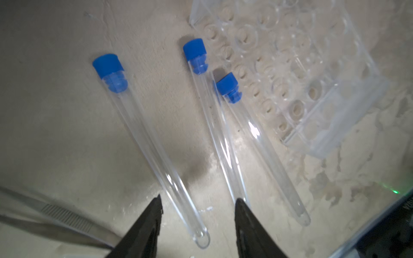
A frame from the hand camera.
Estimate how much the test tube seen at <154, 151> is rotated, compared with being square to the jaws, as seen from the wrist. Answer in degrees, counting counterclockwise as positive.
26

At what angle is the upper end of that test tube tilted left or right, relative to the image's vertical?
left by 29 deg

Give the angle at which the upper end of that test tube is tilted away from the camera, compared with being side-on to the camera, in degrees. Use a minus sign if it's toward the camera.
-19

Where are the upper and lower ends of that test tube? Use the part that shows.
<101, 55> and <207, 246>

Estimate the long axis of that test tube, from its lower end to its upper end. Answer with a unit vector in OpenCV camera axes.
x=-0.42, y=-0.87, z=-0.27

